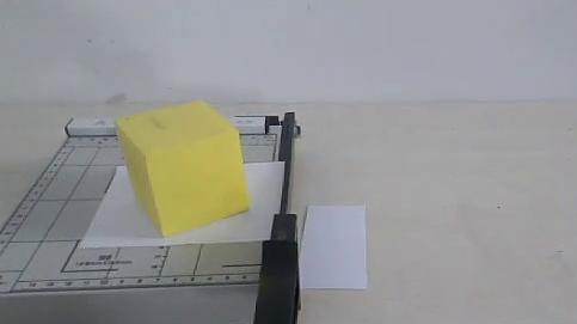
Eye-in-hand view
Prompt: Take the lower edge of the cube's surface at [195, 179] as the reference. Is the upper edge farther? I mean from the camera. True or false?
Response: false

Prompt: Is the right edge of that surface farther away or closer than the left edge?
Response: farther away

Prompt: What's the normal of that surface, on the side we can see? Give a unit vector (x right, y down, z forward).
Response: x=0.47, y=0.41, z=-0.78

